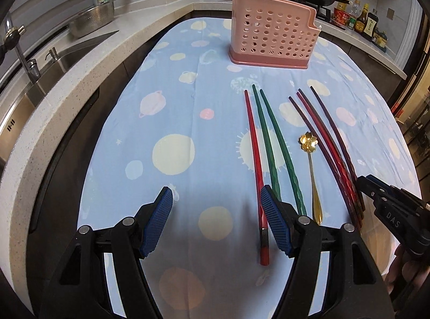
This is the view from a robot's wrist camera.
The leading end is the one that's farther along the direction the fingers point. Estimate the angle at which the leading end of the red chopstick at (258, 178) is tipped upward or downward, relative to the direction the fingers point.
Upward by 42 degrees.
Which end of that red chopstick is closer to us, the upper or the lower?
The lower end.
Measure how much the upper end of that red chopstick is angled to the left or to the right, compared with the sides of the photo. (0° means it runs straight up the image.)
To the left by 6 degrees.
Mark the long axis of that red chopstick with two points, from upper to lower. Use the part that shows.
(245, 90) and (263, 265)
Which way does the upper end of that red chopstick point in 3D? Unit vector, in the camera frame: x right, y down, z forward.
[0.01, -0.89, 0.46]
